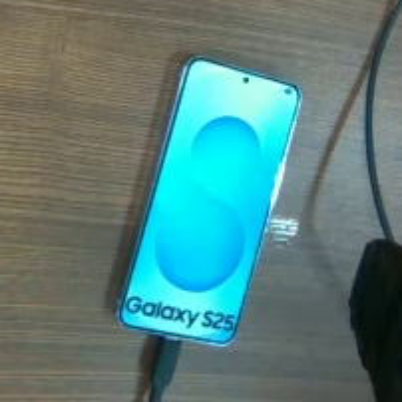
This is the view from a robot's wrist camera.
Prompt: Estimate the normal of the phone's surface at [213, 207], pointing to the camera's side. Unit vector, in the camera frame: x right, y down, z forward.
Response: x=0.42, y=0.25, z=-0.87

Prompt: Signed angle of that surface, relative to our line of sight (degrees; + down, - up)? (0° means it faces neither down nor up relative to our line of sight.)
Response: 17

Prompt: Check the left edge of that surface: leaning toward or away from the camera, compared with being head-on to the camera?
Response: toward the camera

